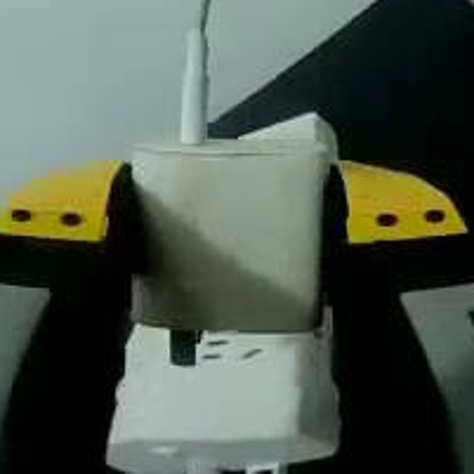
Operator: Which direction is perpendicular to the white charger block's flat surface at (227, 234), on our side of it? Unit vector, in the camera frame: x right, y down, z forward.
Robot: [-0.12, 0.29, -0.95]
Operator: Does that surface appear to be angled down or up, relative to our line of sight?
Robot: Down
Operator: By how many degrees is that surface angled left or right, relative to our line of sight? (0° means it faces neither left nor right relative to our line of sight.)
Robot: 8° left
